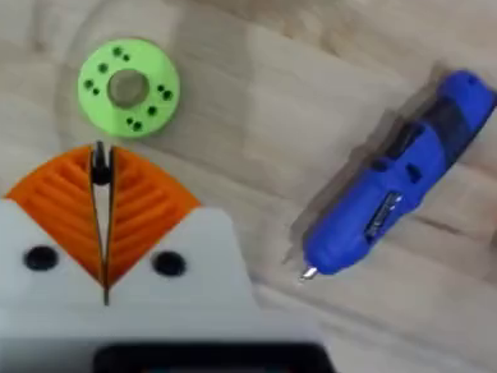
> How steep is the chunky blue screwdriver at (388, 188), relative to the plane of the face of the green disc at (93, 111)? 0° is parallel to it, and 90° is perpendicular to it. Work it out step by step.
Ends: upper (490, 81); lower (301, 280)
Axis, lower to upper (right, down, forward): x=0.64, y=-0.77, z=-0.08
Other normal: x=0.24, y=0.34, z=-0.91
Result: 3°.
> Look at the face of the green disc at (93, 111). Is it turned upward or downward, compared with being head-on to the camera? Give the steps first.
Normal (right, down, forward): x=0.24, y=0.34, z=-0.91
Result: Down.
